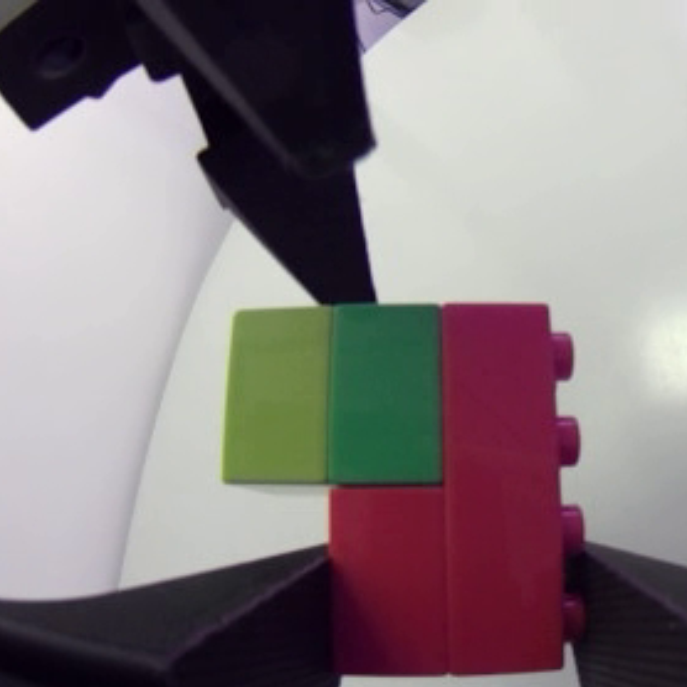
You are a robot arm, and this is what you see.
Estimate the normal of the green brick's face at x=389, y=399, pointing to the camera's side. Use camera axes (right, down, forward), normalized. (-0.14, -0.31, -0.94)
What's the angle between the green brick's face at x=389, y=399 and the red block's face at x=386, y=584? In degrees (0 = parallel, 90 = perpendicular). 6 degrees
